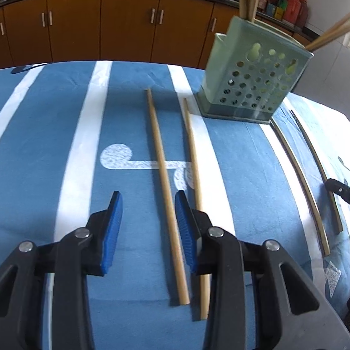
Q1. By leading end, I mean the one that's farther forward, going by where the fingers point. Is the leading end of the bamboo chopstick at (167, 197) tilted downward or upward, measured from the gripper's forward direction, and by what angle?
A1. Upward by 36°.

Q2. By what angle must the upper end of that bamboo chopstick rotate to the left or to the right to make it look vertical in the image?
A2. Turn it to the right by 10°.

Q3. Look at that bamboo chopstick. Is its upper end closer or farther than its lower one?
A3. Farther.

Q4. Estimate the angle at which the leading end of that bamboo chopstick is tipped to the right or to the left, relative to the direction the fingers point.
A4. To the left by 7°.

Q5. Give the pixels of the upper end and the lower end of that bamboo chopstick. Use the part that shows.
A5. (148, 89) and (184, 304)

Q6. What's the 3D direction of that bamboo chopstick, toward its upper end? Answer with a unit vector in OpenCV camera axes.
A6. x=-0.18, y=-0.85, z=0.49

